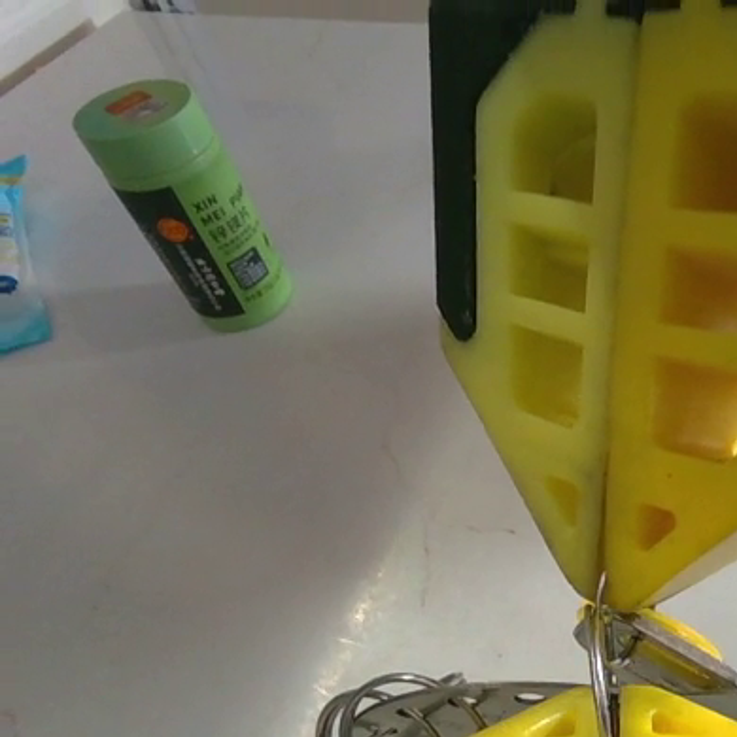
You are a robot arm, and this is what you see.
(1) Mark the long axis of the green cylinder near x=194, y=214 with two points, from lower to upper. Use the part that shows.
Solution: x=256, y=325 and x=120, y=86
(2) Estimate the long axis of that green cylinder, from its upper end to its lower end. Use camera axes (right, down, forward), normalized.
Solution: (0.29, 0.71, 0.64)
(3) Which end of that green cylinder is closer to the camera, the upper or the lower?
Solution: The upper end.
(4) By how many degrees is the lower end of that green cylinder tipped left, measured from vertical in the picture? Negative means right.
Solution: -30
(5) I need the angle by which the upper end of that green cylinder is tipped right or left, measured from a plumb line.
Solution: 0°.
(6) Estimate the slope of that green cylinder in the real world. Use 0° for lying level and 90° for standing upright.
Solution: 88°.
